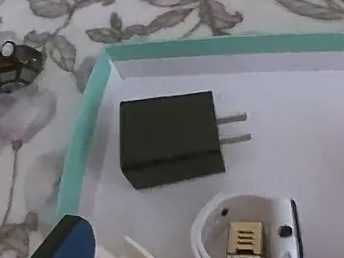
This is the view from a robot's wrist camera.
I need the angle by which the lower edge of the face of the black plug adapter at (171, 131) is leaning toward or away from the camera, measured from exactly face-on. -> Toward by 29 degrees.
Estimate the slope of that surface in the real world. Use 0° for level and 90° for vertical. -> 6 degrees.
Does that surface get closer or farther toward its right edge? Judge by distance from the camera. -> Closer.
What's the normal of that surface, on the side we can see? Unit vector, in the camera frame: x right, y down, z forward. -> (-0.15, -0.49, -0.86)
